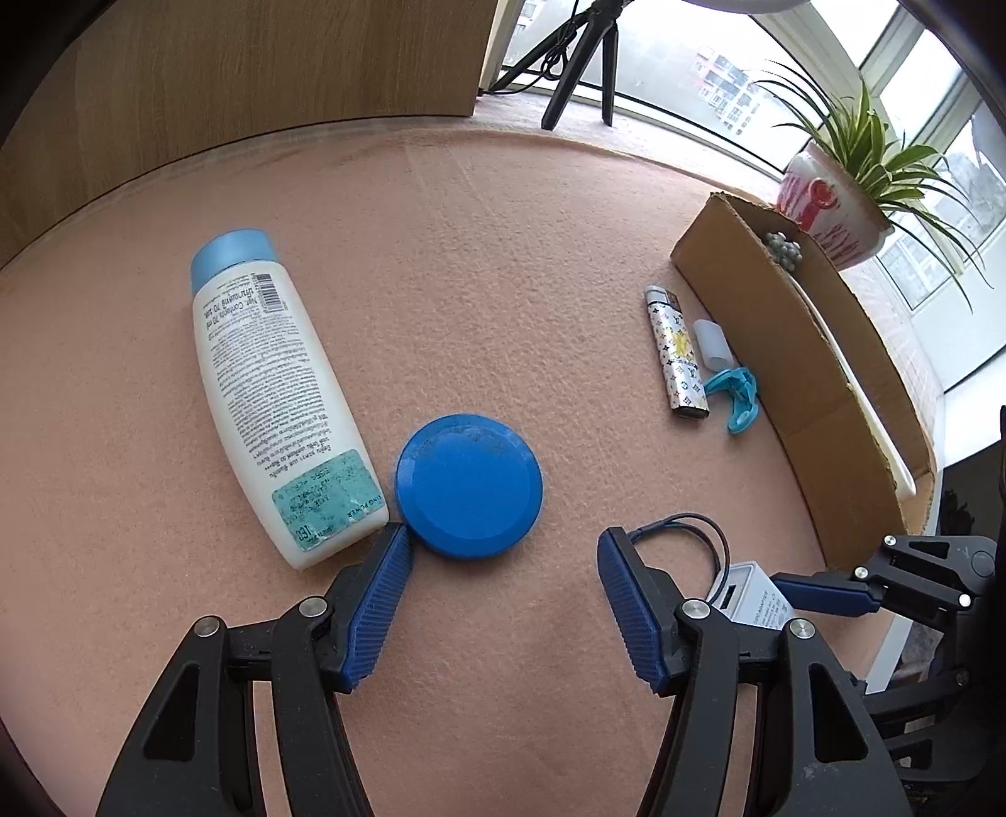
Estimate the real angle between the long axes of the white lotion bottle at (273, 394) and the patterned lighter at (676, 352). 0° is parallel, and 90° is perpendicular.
35 deg
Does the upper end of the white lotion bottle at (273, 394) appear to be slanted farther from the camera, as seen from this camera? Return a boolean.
True
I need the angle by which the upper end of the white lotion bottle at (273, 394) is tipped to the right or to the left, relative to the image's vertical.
Left by 20 deg
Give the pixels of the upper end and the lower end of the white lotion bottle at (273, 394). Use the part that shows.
(227, 232) and (344, 548)
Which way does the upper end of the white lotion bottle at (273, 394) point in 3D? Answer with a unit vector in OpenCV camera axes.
[-0.53, -0.82, 0.20]
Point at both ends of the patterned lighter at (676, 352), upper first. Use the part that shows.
(655, 284) and (693, 420)
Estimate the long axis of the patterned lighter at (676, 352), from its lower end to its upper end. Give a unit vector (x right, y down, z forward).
[0.00, -0.88, 0.47]
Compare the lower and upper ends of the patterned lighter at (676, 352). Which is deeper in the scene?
Upper
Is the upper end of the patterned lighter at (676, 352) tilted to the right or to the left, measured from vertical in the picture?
Left
